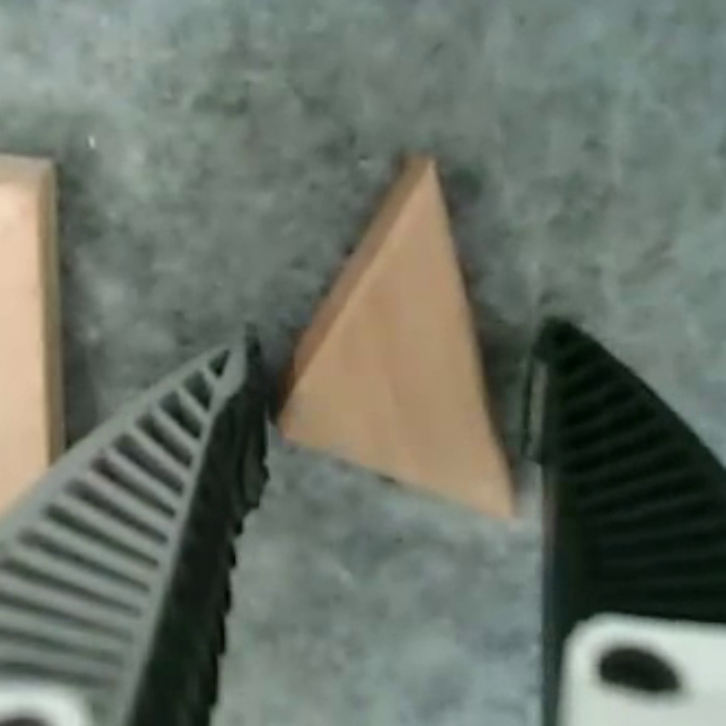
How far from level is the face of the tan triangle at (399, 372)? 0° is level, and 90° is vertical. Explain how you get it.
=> Normal (right, down, forward): x=0.12, y=0.50, z=-0.86
Up: x=0.13, y=0.47, z=-0.87
Result: 2 degrees
